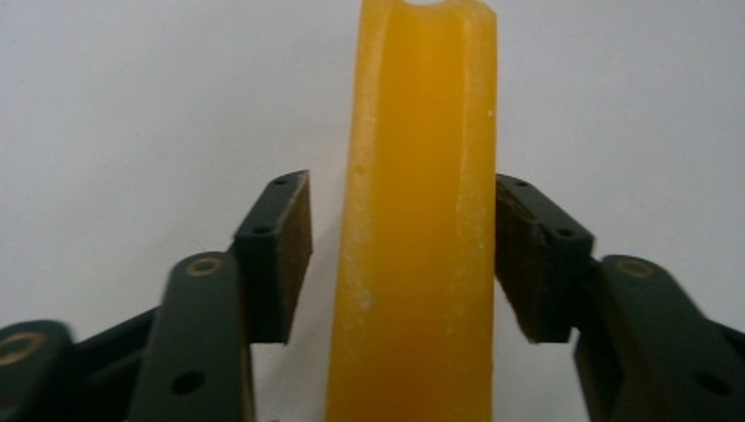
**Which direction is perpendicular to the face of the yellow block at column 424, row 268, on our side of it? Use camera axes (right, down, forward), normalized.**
[0.02, -0.23, -0.97]

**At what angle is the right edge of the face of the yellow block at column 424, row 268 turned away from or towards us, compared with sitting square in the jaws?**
Away by 1°.

